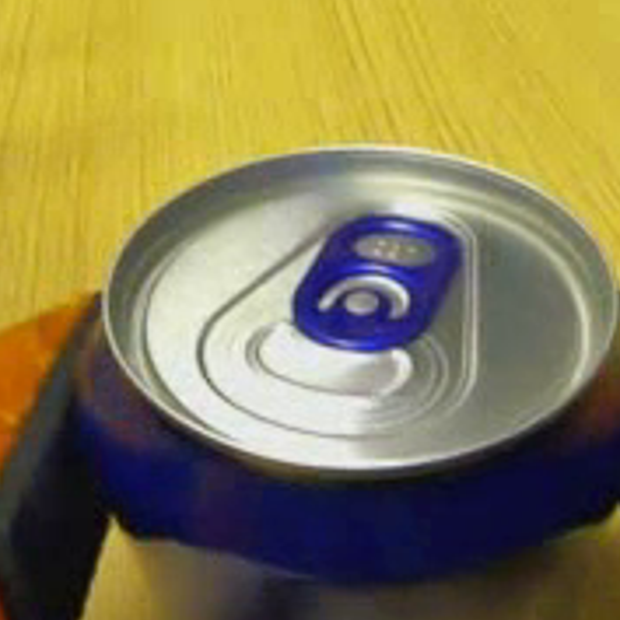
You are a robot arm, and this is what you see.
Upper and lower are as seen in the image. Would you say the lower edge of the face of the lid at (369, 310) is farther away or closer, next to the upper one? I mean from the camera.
Closer
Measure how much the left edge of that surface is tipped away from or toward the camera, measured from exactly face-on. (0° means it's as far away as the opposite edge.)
0°
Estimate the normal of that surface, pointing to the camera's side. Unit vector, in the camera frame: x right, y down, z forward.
x=-0.04, y=-0.51, z=-0.86
